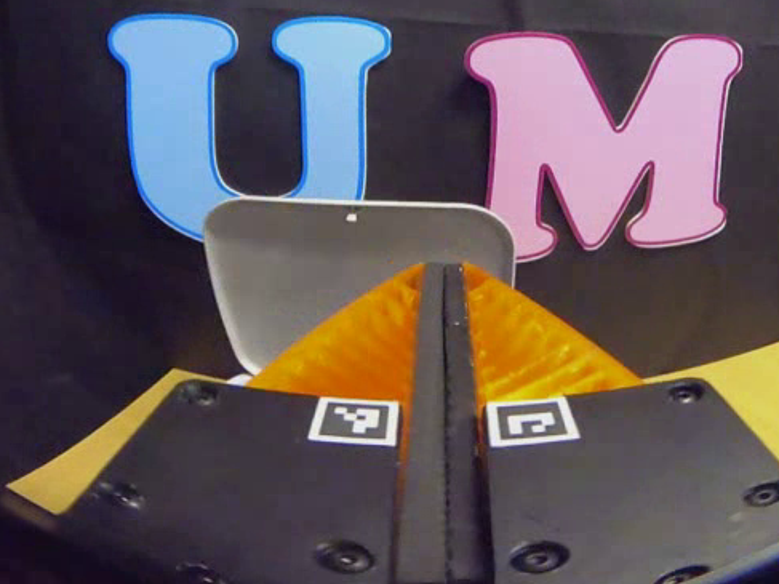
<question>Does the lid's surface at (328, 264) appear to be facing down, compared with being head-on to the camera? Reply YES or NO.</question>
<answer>YES</answer>
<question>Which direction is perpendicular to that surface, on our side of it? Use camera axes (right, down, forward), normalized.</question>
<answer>x=-0.05, y=0.52, z=-0.85</answer>
